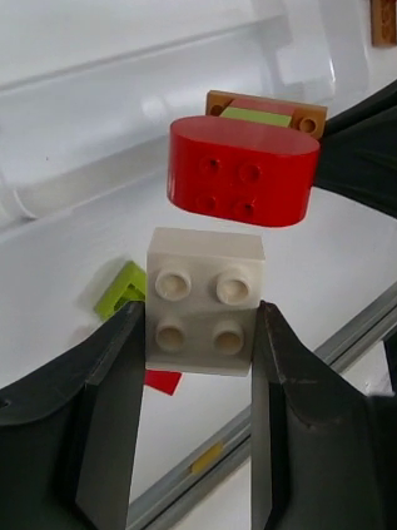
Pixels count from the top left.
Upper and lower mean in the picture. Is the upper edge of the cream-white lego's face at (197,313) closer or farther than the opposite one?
closer
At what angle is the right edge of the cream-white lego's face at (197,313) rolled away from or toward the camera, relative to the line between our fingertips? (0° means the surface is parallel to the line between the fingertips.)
toward by 1 degree
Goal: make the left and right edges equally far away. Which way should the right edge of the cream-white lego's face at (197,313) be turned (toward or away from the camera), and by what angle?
turn it away from the camera by 3 degrees
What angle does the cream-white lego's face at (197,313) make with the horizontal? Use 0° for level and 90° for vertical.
41 degrees
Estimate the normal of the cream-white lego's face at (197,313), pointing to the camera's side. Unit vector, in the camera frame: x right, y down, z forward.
(-0.05, 0.35, -0.94)
